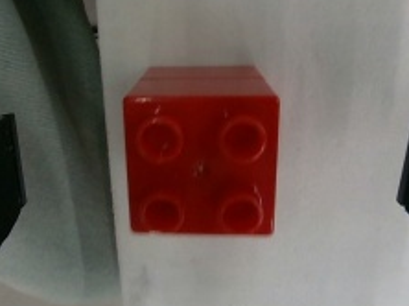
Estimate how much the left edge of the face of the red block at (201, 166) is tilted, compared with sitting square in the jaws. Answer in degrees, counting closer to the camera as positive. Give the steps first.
Normal (right, down, forward): [-0.03, 0.35, -0.94]
Line between the fingertips: [0.99, 0.00, 0.10]
Result: -7
